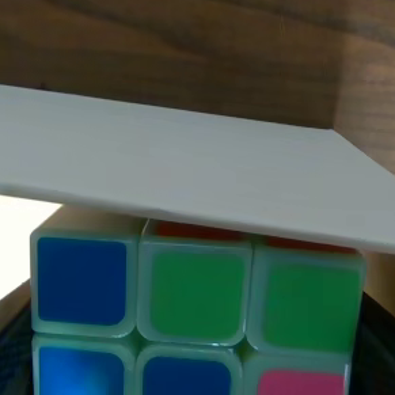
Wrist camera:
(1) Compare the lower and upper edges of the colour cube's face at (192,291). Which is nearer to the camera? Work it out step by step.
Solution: Normal (right, down, forward): [0.00, 0.23, -0.97]
Result: the upper edge
